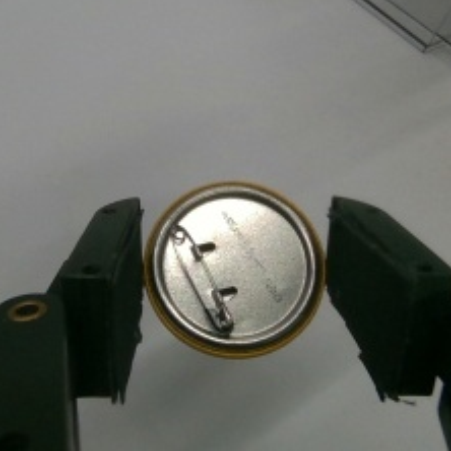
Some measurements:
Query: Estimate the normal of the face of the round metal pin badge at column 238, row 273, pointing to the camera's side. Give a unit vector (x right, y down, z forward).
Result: [0.10, -0.32, -0.94]
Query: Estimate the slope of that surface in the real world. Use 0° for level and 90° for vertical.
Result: 13°
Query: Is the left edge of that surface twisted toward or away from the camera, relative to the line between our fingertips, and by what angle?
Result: toward by 1°
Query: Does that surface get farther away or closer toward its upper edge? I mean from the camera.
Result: farther away
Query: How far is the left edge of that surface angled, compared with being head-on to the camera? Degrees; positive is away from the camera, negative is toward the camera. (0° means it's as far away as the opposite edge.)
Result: -7
